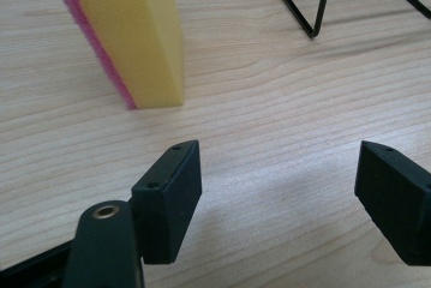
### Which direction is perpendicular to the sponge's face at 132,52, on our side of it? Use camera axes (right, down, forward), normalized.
(0.07, 0.84, -0.54)

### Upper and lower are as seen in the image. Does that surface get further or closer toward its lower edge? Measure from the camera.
further

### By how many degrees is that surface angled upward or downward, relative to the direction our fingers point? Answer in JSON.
{"direction": "down", "degrees": 41}

